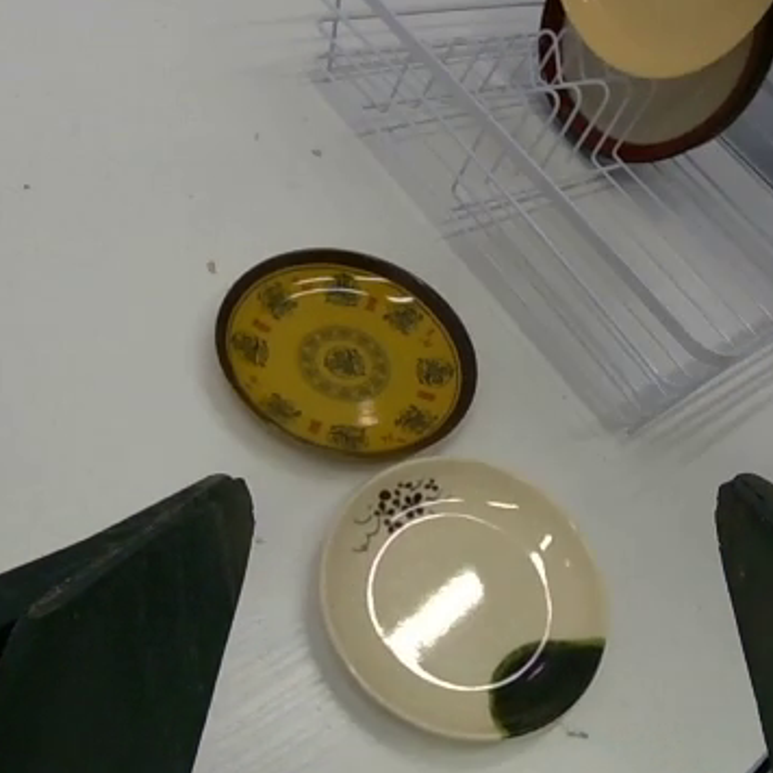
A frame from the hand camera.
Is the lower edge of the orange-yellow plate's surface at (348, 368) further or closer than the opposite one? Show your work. Normal (right, down, forward): (0.25, -0.57, -0.78)
Result: Closer
